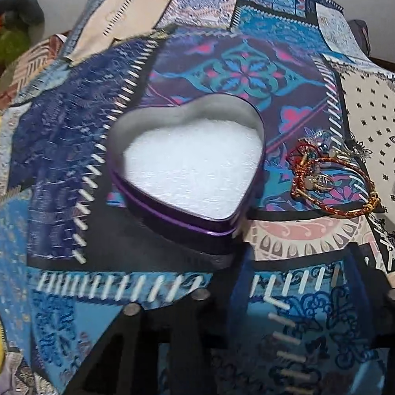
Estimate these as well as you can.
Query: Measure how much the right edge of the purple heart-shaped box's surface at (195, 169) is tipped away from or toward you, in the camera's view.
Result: 12 degrees toward
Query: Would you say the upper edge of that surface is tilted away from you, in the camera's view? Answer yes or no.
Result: yes
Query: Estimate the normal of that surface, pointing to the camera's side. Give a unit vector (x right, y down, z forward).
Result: x=-0.15, y=-0.62, z=-0.77
